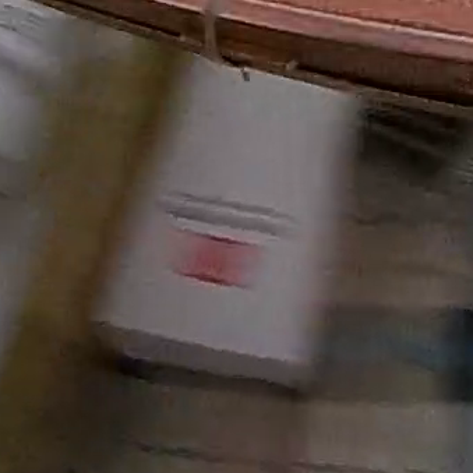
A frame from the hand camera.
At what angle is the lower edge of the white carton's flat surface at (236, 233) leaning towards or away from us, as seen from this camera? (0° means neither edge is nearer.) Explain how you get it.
Normal (right, down, forward): x=-0.12, y=-0.37, z=-0.92
Result: Towards us by 22°
